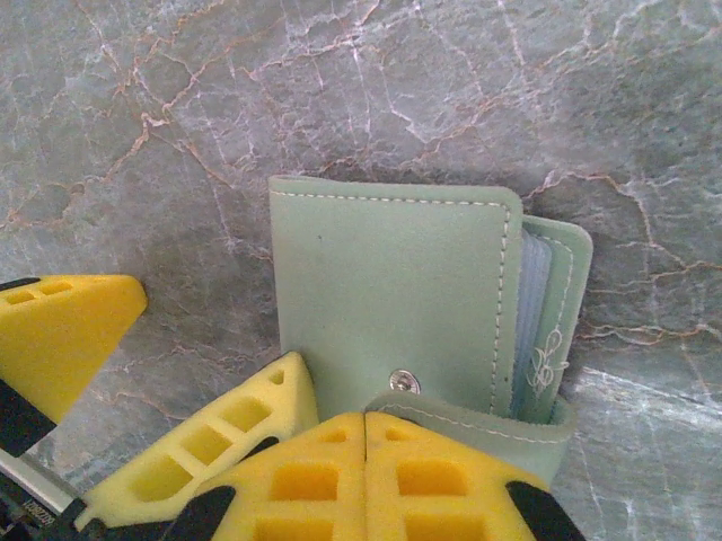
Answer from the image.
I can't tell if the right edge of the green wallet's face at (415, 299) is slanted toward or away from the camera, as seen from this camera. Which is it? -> Toward the camera.
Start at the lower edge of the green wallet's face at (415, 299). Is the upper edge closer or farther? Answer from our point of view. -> Closer.
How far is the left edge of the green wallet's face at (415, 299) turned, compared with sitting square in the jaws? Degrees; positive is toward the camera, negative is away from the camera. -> -34
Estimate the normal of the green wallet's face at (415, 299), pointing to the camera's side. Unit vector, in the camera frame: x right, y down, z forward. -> x=-0.57, y=0.29, z=-0.77
